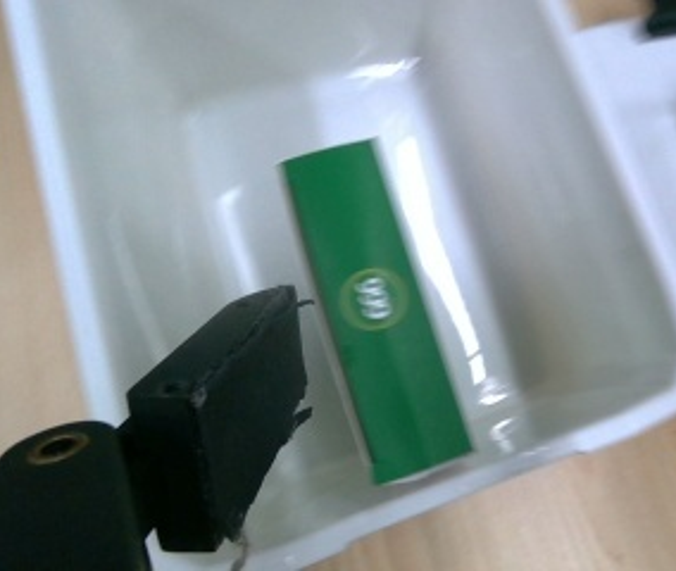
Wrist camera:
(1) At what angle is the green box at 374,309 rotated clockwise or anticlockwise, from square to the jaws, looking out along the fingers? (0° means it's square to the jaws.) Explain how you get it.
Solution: Ends: upper 328,149; lower 421,470
Axis, lower to upper (right, down, forward): [-0.26, -0.94, 0.21]
Fingers: [0.22, -0.31, 0.93]
Result: Anticlockwise by 20°.
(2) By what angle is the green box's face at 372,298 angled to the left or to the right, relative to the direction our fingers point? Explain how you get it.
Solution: Normal (right, down, forward): [-0.13, -0.18, -0.97]
Fingers: [0.22, -0.31, 0.93]
Result: Right by 6°.
